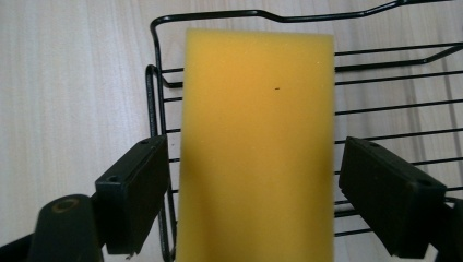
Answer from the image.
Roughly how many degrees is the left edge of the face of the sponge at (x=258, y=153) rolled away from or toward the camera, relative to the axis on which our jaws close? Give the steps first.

Normal (right, down, forward): [0.03, -0.06, -1.00]
Line between the fingertips: [1.00, 0.01, 0.01]
Result: Toward the camera by 1°

